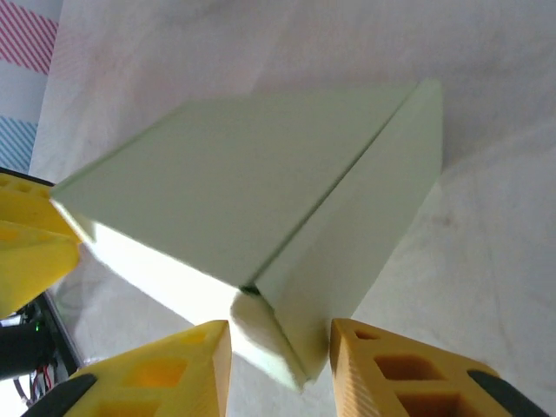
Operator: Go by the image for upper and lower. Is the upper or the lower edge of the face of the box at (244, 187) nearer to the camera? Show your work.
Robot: Normal (right, down, forward): (-0.33, -0.74, -0.59)
Result: Lower
